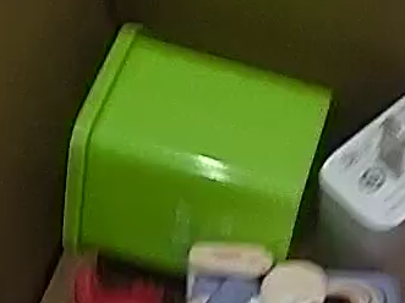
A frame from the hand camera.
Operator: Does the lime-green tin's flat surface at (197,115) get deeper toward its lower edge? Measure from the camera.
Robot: no
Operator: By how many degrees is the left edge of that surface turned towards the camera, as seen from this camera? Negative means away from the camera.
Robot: 2
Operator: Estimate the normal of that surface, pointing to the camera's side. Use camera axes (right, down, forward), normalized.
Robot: x=0.03, y=-0.43, z=-0.90
